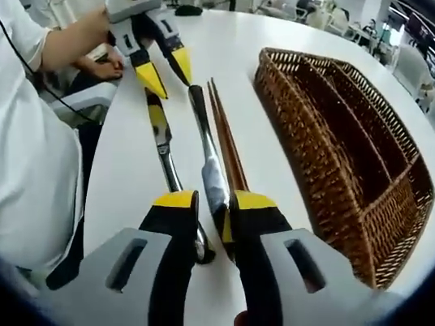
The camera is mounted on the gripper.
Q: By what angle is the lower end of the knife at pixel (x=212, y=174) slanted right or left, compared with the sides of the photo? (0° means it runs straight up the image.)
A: 11 deg right
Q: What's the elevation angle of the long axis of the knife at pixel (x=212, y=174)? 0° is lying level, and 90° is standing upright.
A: 0 deg
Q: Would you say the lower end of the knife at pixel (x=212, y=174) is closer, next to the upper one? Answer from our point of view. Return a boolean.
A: true
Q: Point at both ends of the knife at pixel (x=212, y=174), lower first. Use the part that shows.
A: (x=231, y=261) and (x=196, y=84)
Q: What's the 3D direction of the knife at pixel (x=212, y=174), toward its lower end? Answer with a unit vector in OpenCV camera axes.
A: (0.19, 0.88, -0.44)
